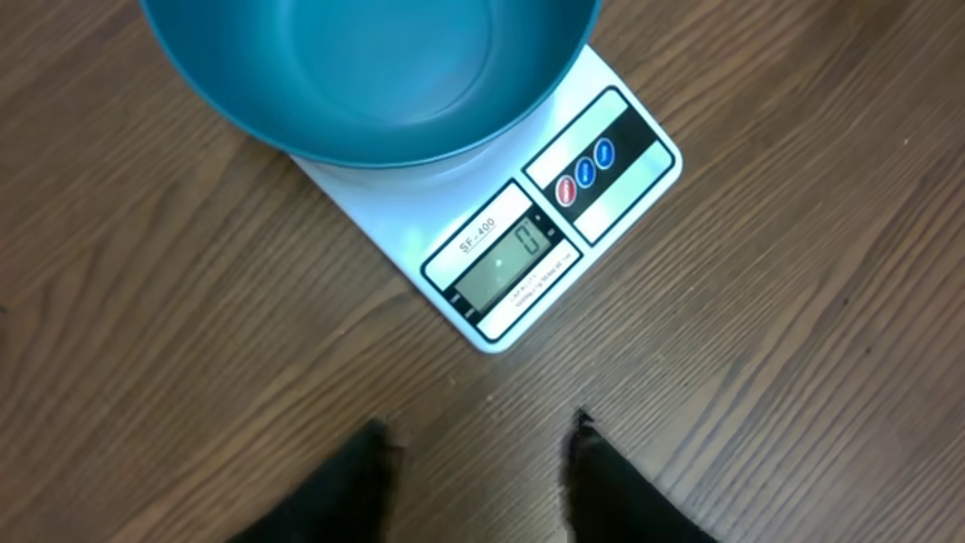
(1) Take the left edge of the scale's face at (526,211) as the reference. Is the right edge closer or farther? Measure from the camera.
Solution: Farther.
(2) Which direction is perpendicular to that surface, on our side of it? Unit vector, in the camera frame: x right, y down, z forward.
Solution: x=0.12, y=0.04, z=-0.99
